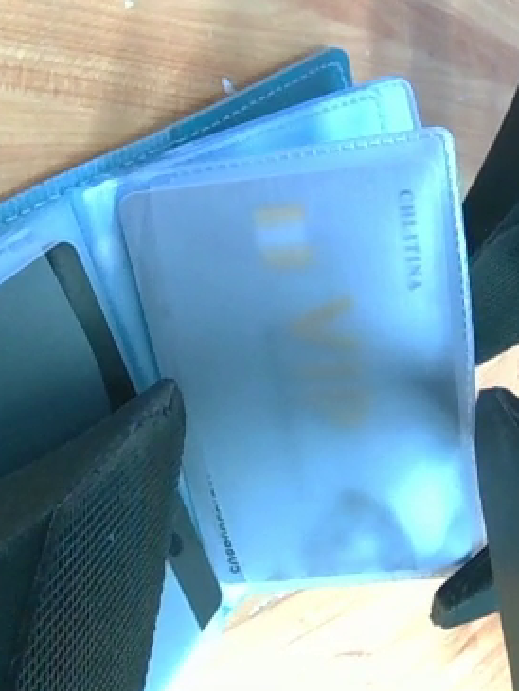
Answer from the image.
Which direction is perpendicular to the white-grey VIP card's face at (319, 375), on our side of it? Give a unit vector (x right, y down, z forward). (-0.12, 0.41, -0.91)
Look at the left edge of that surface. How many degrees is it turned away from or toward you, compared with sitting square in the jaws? 1 degree away
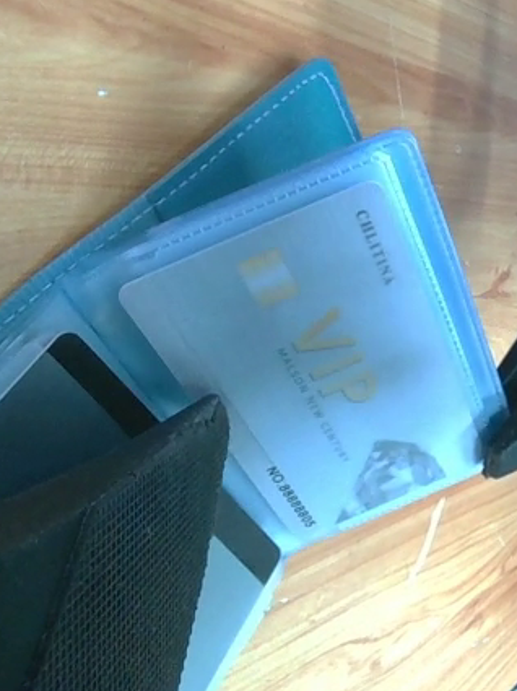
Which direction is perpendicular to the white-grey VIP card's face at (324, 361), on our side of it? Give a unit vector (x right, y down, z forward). (0.12, 0.47, -0.87)
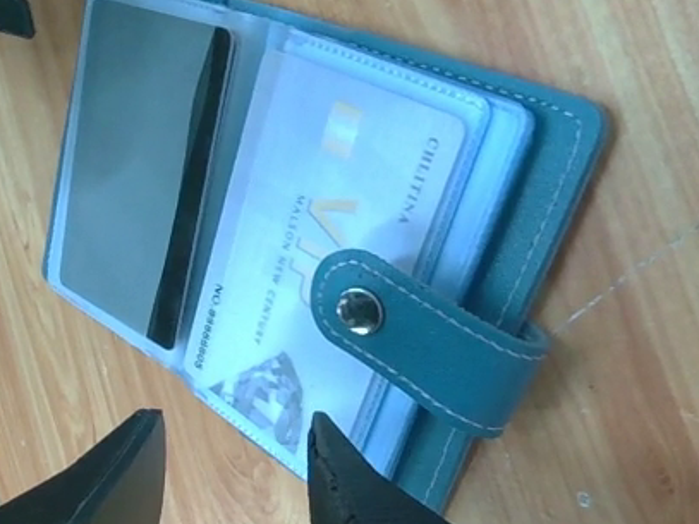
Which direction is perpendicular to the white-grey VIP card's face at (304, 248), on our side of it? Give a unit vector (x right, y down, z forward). (-0.56, 0.09, -0.82)
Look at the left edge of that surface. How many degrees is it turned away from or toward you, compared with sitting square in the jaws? 41 degrees away
